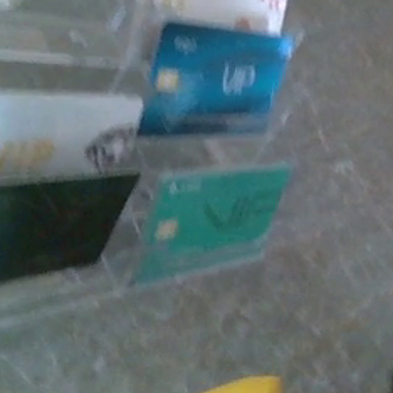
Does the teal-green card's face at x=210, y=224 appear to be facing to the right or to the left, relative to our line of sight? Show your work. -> Normal (right, down, forward): (0.63, 0.48, -0.61)
Result: Right
